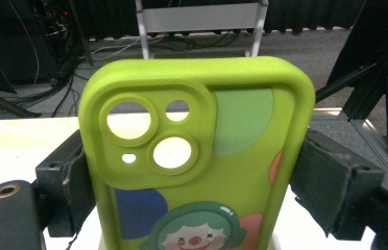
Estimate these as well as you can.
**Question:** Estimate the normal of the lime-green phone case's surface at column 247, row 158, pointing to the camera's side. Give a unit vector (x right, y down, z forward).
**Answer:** x=0.18, y=0.42, z=-0.89

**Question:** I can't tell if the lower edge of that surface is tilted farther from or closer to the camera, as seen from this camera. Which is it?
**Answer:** farther

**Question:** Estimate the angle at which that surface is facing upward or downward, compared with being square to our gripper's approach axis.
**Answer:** 7° down

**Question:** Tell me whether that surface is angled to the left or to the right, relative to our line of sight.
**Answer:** right

